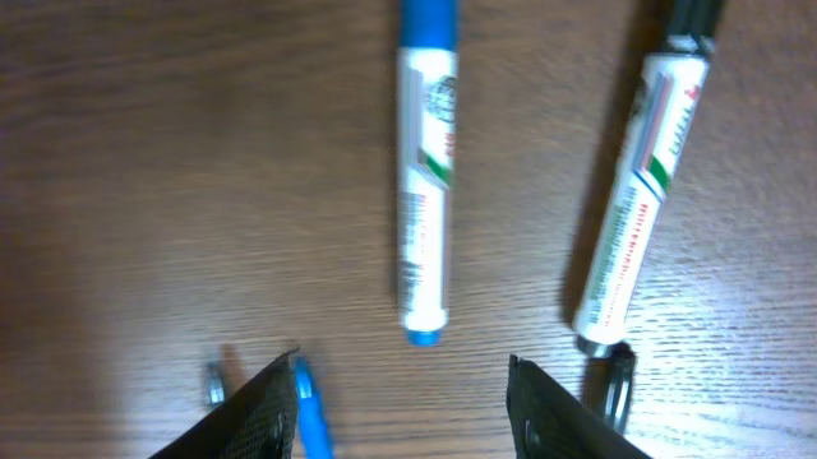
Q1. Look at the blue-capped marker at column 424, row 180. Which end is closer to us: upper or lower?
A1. Upper.

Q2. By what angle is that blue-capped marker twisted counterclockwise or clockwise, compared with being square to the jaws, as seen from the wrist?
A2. 0 deg.

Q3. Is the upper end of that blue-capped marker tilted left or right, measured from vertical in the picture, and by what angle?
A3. 1 deg right.

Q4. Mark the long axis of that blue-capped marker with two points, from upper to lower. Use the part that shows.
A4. column 428, row 0 and column 421, row 346

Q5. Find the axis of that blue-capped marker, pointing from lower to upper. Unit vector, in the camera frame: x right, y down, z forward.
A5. (0.01, -0.94, -0.33)

